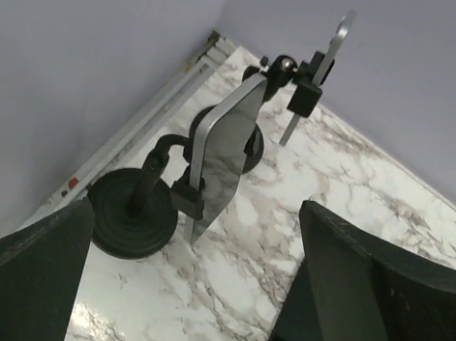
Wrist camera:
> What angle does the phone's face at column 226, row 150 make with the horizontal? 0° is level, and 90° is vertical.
71°
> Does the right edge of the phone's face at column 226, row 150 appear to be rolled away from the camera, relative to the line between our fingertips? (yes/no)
yes
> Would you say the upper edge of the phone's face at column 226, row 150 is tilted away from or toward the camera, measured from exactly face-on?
toward
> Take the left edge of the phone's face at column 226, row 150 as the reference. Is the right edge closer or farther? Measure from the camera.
farther
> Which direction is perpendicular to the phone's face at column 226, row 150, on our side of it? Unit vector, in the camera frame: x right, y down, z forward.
[0.79, 0.53, -0.31]
